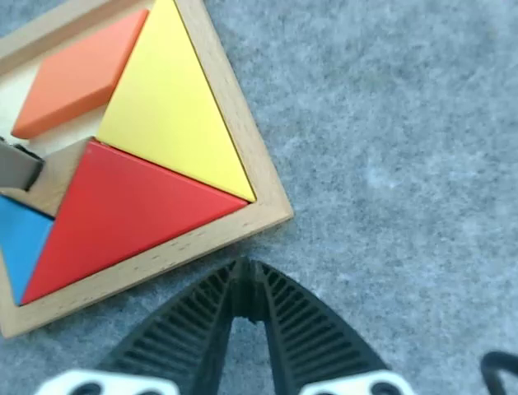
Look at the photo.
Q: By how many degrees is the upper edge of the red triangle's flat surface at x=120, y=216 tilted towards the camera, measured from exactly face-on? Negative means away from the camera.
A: -4
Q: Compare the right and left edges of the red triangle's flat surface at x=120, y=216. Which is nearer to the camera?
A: The right edge.
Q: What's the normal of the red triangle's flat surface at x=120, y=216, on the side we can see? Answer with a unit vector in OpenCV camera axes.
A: [-0.18, -0.11, -0.98]
